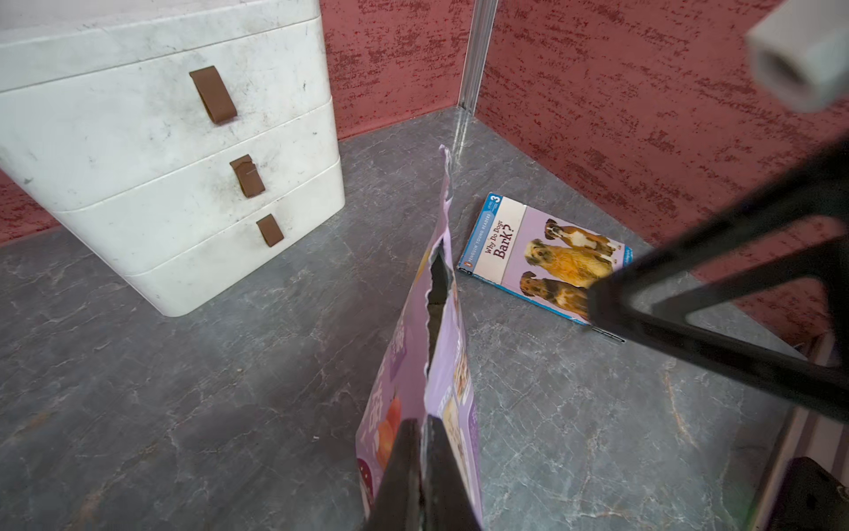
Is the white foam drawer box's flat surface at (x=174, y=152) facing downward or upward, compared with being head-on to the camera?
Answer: Downward.
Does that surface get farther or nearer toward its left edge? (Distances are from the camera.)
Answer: Nearer.
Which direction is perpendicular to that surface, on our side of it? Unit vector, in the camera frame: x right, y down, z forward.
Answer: (0.78, 0.54, -0.32)
